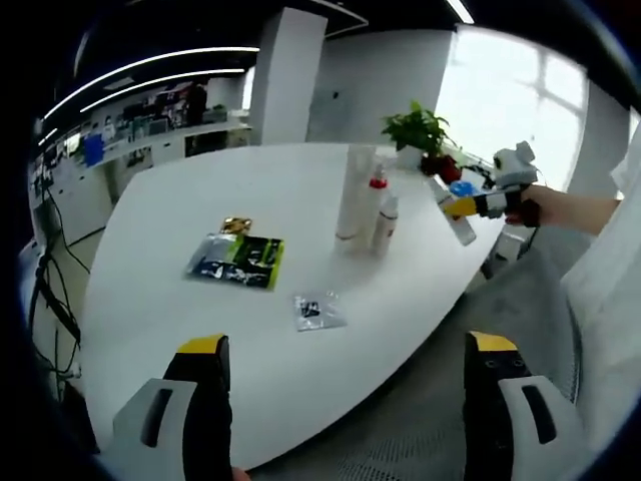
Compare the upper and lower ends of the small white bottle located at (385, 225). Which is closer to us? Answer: upper
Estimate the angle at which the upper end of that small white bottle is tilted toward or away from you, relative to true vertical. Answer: 2 degrees away
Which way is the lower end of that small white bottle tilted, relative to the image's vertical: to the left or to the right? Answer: left
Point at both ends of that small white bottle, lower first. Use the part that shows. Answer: (377, 256) and (393, 195)
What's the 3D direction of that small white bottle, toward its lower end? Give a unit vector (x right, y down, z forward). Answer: [-0.08, 0.84, 0.54]
